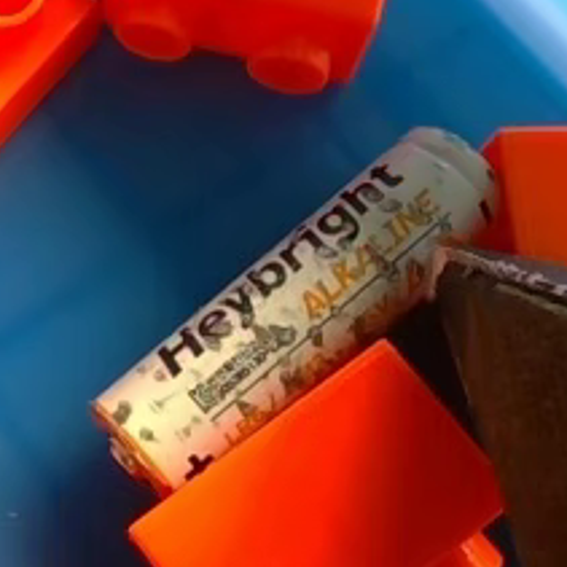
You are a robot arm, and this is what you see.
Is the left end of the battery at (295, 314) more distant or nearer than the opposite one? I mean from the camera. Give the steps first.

Ends: left (126, 468); right (475, 150)
Axis, right to left (right, down, forward): (-0.70, 0.66, -0.27)
Result: nearer

